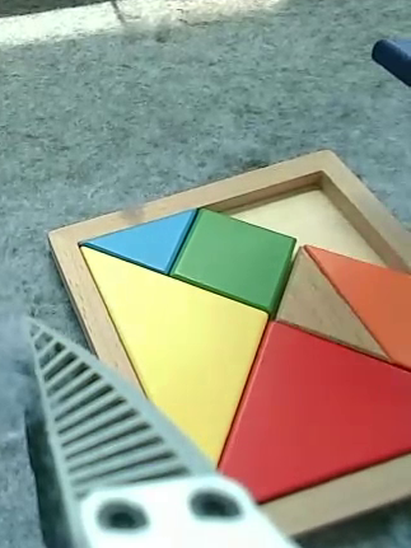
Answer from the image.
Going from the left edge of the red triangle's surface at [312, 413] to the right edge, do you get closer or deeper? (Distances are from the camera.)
Deeper.
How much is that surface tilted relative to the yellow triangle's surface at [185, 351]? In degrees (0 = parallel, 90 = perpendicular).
1°.
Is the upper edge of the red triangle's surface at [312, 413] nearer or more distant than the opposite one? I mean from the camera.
More distant.
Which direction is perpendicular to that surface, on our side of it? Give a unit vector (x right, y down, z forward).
x=0.16, y=-0.56, z=-0.82
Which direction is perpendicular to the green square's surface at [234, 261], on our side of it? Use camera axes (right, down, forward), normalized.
x=0.15, y=-0.57, z=-0.81
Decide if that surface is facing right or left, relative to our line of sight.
Right.
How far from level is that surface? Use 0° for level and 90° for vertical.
0°.
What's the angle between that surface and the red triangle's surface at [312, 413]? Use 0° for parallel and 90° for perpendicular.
1°.
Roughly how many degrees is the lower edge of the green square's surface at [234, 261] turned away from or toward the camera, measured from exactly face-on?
37° toward the camera.
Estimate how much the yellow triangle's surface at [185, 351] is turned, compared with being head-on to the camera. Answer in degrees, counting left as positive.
-8
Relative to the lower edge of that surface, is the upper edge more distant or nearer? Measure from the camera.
More distant.
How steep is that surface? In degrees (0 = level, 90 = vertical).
1°.
